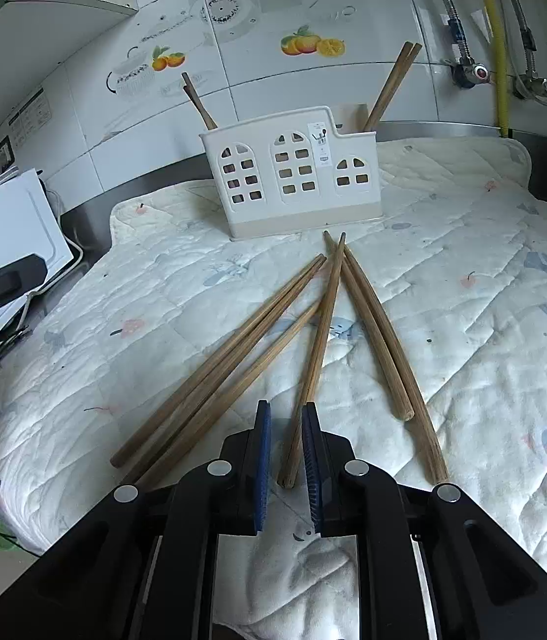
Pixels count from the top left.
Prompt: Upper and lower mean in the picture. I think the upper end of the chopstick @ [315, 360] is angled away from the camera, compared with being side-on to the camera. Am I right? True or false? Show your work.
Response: Ends: upper [343, 233]; lower [281, 486]
Axis, lower to upper (right, down, forward): (0.27, -0.66, 0.70)
Result: True

